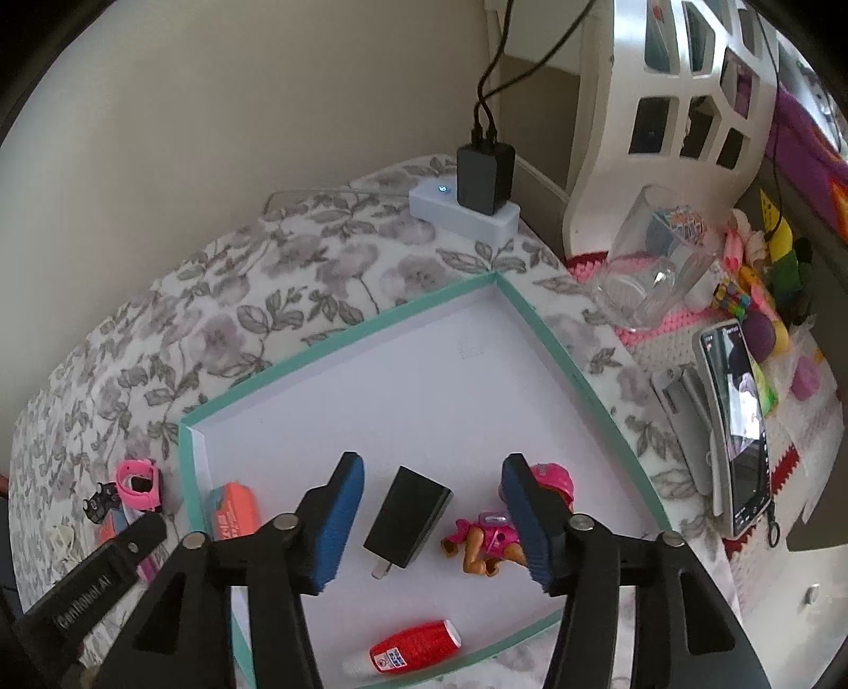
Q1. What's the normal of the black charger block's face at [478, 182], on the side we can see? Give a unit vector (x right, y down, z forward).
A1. [-0.56, 0.71, -0.42]

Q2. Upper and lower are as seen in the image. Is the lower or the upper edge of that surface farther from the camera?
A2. lower

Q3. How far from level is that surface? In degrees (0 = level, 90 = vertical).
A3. 88°

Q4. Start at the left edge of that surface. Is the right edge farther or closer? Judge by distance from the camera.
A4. closer

